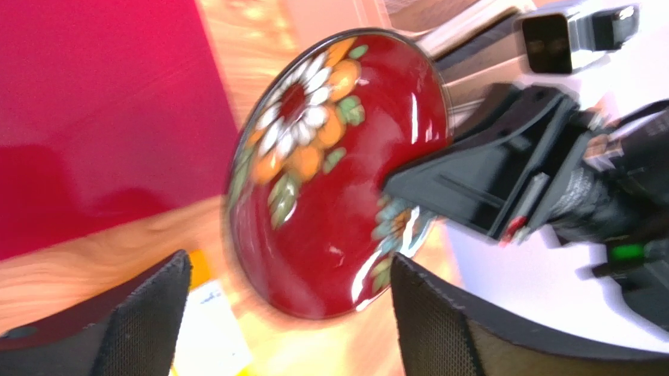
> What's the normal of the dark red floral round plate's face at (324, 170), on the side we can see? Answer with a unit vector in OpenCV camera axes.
(0.64, 0.25, -0.72)
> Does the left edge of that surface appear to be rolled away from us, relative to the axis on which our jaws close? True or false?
False
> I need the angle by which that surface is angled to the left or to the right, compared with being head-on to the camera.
Right by 40°
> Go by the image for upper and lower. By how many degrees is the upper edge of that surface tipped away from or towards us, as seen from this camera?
Towards by 16°
